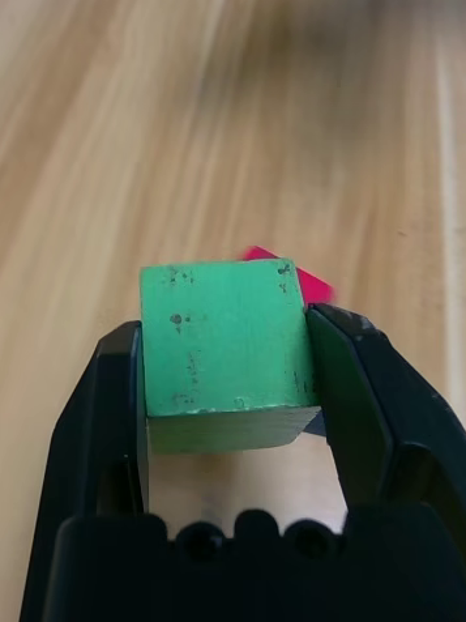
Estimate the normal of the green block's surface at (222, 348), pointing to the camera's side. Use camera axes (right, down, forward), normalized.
x=0.12, y=-0.45, z=-0.88

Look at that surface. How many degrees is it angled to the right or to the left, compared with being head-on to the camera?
6° to the right

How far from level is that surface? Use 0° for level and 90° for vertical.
7°

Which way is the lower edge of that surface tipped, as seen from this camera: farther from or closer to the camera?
Closer to the camera

